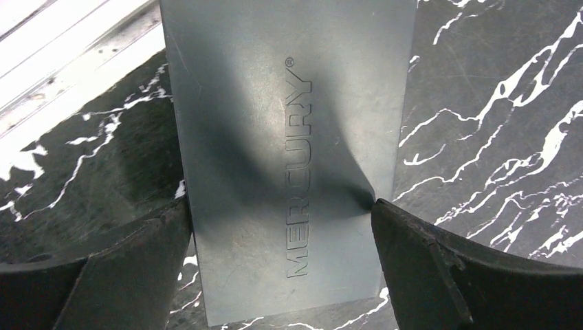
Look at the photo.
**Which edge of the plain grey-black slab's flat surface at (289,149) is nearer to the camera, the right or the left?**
Left.

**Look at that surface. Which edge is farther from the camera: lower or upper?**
Lower.

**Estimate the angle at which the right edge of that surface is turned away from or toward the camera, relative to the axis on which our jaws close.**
Away by 11 degrees.

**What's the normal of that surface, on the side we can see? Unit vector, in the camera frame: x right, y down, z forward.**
x=0.21, y=0.33, z=-0.92

